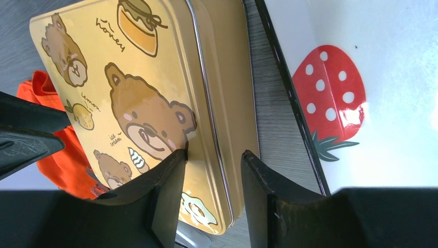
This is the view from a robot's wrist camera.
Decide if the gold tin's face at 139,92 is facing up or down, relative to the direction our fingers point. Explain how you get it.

Normal (right, down, forward): (-0.52, 0.46, -0.72)
Fingers: (-0.01, -0.76, 0.65)
Result: up

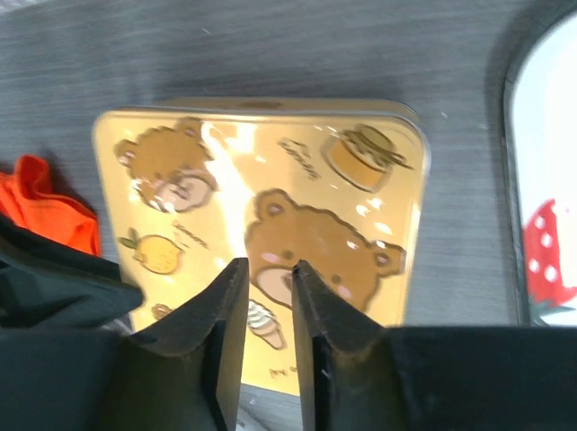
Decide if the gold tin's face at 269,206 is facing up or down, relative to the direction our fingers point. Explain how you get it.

Normal (right, down, forward): (-0.33, 0.38, -0.87)
Fingers: (-0.02, -0.76, 0.65)
Result: up

